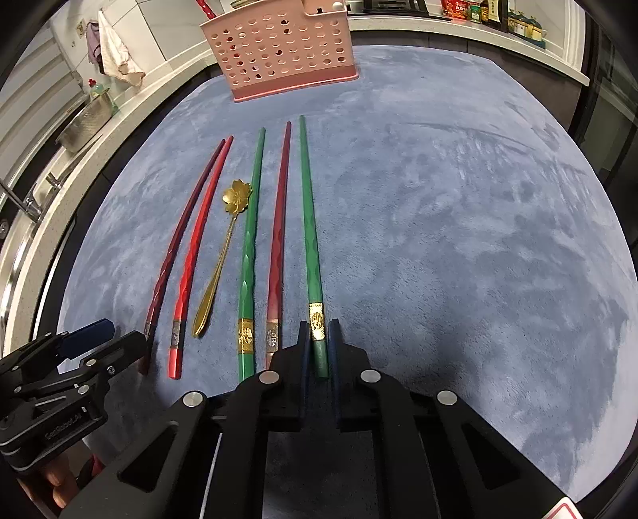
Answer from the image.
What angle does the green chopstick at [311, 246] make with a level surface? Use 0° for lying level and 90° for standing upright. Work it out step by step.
Ends: upper [302, 115]; lower [322, 378]
Axis, lower to upper (right, down, forward): [-0.08, -0.86, 0.50]
Up: [-0.21, -0.47, -0.86]
Result: 1 deg.

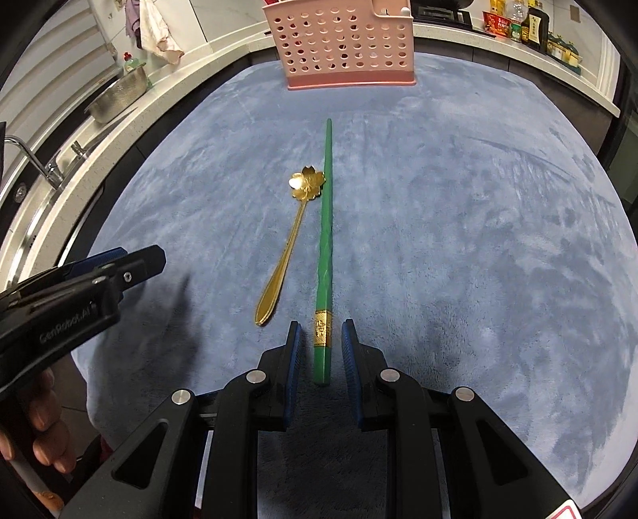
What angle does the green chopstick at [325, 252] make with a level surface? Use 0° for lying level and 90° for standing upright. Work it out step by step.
Ends: upper [329, 119]; lower [320, 385]
Axis, lower to upper (right, down, forward): [0.04, -0.87, 0.49]
Up: [-0.20, -0.48, -0.86]
Result: 1 deg.

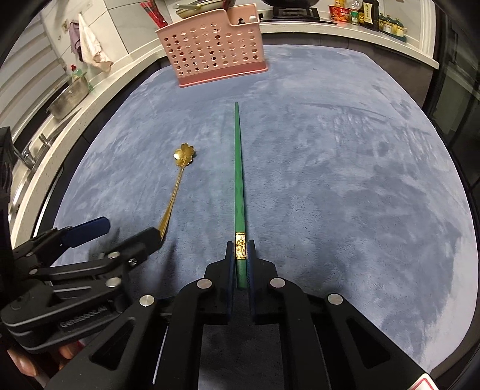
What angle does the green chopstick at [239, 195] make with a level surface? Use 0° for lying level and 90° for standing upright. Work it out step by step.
Ends: lower [242, 288]; upper [236, 102]
Axis, upper to lower (right, down, forward): [0.03, 0.80, -0.60]
Up: [-0.21, -0.50, -0.84]
Result: 6 deg.

